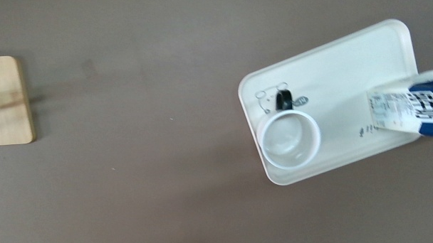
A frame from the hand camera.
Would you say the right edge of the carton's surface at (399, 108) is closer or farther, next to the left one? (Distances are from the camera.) Closer.
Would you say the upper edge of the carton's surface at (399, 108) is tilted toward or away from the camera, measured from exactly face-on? Toward the camera.
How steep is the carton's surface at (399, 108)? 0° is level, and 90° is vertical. 83 deg.
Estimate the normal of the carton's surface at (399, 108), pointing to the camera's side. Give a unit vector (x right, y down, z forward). x=-0.93, y=0.35, z=-0.10
